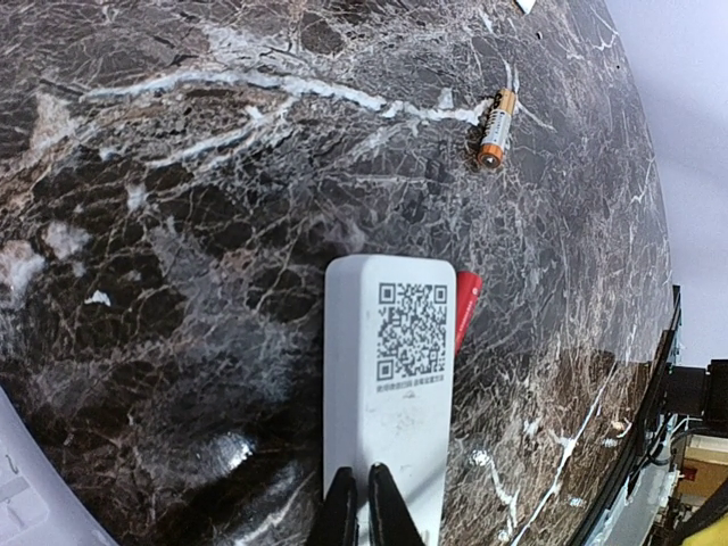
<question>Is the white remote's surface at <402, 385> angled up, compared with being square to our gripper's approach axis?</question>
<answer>Yes</answer>
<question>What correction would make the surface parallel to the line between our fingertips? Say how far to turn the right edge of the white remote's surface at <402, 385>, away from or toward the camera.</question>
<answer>Turn it 35° toward the camera</answer>
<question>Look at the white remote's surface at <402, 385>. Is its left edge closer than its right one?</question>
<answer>Yes</answer>
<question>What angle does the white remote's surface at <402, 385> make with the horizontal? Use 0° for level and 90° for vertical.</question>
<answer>1°</answer>
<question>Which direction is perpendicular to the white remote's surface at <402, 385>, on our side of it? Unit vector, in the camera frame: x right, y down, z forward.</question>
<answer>(0.58, -0.02, -0.82)</answer>
